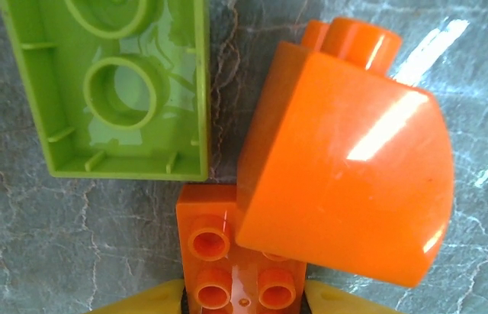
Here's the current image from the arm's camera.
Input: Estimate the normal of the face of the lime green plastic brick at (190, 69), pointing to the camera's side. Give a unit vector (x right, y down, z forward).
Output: (-0.06, 0.30, -0.95)
